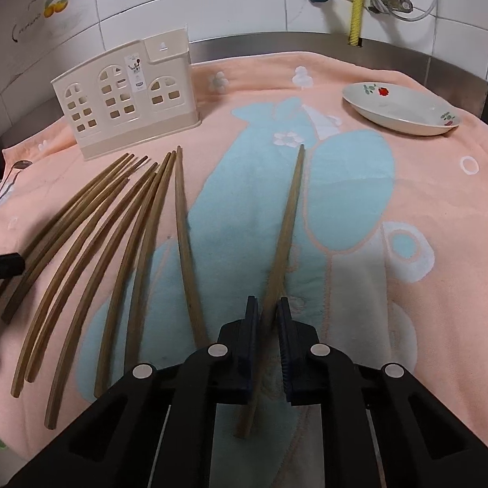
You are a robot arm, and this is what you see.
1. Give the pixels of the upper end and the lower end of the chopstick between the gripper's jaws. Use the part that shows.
(301, 144) and (242, 438)
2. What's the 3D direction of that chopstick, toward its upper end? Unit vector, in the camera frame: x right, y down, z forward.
x=0.24, y=-0.78, z=0.58
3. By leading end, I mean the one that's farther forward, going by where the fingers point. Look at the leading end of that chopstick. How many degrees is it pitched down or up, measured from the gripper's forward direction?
38° up
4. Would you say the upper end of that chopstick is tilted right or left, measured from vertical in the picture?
Right
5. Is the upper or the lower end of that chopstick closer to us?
The lower end
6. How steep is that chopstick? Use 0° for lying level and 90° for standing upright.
0°
